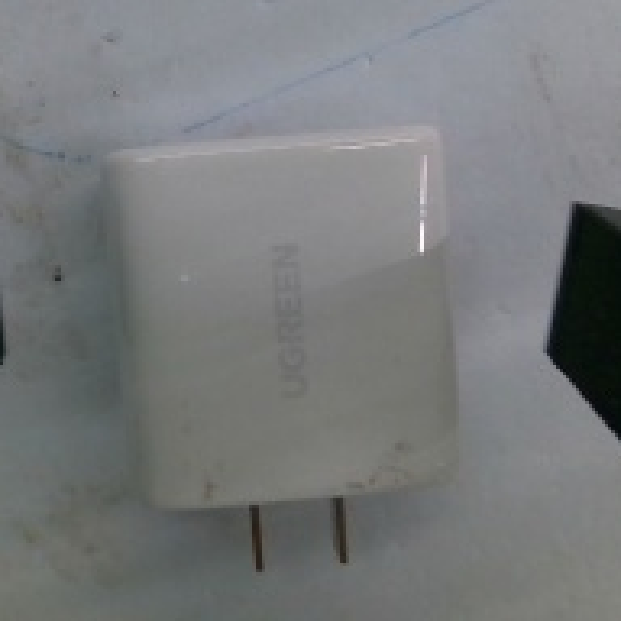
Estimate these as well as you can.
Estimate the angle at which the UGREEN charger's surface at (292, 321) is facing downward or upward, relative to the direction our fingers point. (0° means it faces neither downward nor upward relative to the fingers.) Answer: 15° up
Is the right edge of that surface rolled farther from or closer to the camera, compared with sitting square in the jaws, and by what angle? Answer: 0°
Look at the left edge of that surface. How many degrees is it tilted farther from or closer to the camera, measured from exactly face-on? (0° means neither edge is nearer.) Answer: 7° closer
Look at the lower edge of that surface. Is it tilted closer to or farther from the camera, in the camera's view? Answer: farther
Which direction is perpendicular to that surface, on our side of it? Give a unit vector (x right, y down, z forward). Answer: (0.14, 0.16, -0.98)
